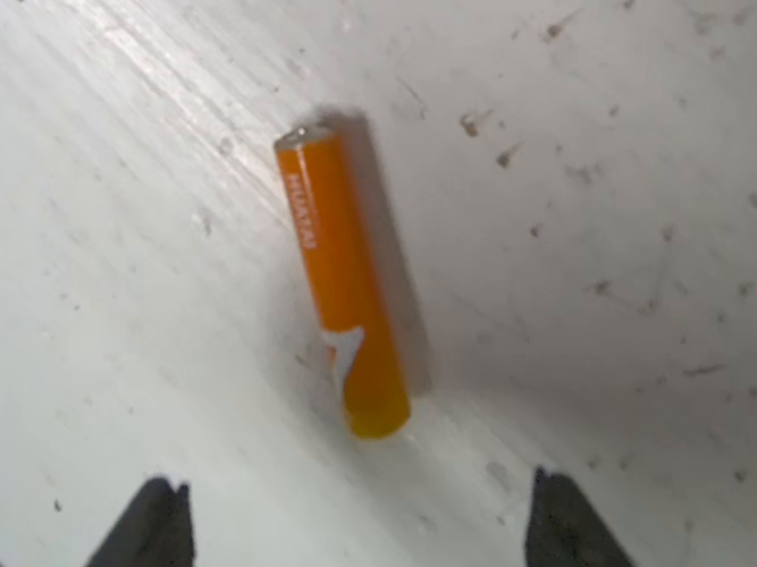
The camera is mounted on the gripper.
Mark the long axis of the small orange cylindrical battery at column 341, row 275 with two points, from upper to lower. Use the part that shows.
column 303, row 126 and column 382, row 437
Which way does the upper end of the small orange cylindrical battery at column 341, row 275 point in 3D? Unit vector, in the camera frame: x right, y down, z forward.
[-0.24, -0.90, -0.36]
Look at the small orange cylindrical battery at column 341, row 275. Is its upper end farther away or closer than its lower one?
closer
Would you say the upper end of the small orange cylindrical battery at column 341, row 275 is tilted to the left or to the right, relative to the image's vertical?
left
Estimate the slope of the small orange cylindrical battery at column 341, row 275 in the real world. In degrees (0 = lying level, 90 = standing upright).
1°
